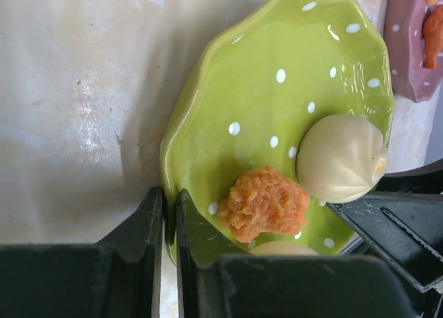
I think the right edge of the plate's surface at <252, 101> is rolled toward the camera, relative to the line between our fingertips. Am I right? no
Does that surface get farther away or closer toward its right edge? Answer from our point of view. farther away
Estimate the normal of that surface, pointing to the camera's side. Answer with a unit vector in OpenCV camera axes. x=0.67, y=0.23, z=-0.71
